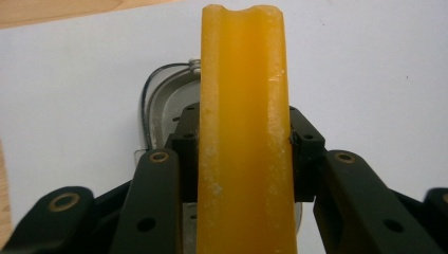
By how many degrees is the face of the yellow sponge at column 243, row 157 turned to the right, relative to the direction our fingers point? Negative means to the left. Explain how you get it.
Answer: Normal (right, down, forward): (0.02, -0.22, -0.98)
Fingers: (0.00, -0.30, 0.95)
Result: 1
